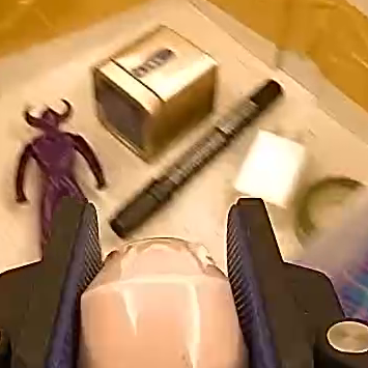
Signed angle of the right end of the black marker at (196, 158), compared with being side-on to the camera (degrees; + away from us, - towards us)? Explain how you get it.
Ends: right (278, 82); left (113, 233)
Axis, left to right (right, down, forward): x=0.65, y=-0.61, z=0.45
Result: 30
